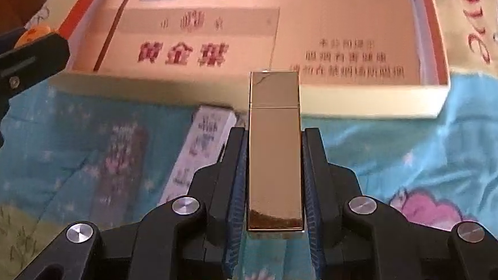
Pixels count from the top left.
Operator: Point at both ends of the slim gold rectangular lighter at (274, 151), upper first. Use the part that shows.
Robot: (272, 71) and (277, 231)
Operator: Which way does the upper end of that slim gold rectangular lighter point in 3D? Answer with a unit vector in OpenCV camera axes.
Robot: x=0.02, y=-0.88, z=0.47
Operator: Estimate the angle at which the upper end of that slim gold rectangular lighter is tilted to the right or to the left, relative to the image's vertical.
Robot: 2° to the left.
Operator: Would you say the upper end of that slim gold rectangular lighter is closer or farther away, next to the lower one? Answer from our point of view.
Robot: Farther away.
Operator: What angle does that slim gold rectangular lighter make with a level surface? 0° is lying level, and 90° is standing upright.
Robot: 1°.
